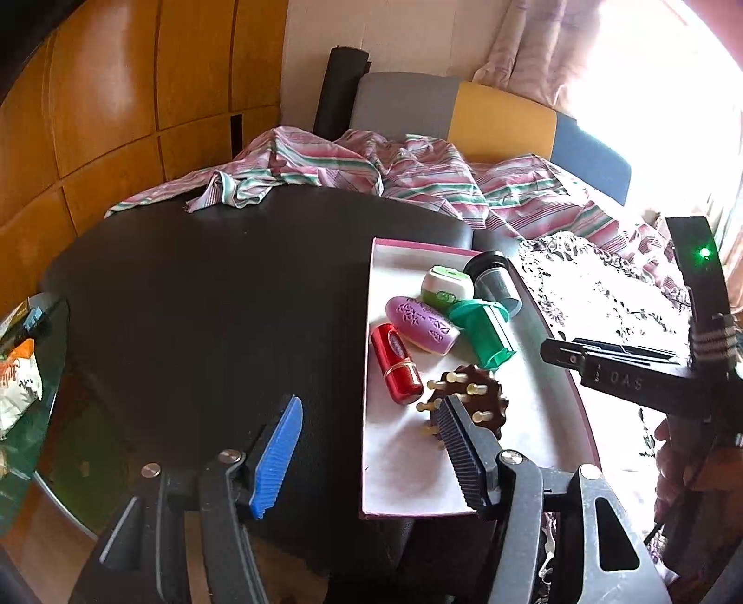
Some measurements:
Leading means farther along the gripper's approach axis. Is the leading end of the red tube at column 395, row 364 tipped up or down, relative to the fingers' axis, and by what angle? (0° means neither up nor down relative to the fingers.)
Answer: up by 33°
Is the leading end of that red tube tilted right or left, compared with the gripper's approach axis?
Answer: left
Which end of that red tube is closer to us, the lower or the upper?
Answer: lower
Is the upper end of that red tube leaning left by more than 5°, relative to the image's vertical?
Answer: yes
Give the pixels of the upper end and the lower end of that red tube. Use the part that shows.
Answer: column 379, row 325 and column 411, row 403
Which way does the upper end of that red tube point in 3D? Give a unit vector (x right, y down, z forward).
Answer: (-0.29, -0.67, 0.68)
